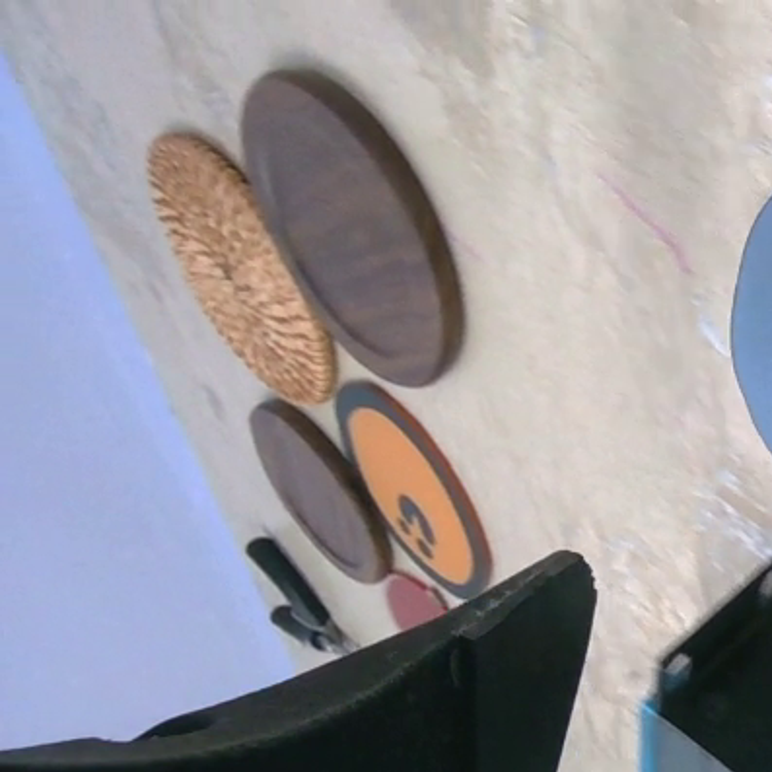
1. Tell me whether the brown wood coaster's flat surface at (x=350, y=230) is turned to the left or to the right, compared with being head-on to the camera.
to the left
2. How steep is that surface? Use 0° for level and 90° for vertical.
0°
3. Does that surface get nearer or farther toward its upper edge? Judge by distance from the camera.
nearer
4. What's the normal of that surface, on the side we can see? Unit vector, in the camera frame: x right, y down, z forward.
x=-0.82, y=0.43, z=-0.37
